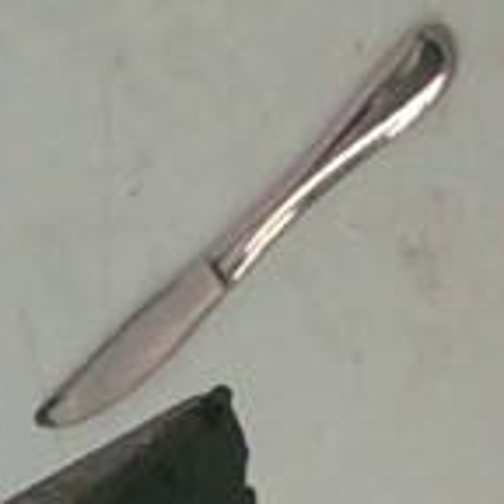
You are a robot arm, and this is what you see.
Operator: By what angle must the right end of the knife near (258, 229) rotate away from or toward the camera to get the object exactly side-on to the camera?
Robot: Turn it away from the camera by 38°
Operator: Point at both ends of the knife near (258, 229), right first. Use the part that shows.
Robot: (454, 37) and (50, 434)
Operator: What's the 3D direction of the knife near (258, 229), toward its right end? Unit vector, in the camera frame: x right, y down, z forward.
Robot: (0.56, -0.57, -0.61)
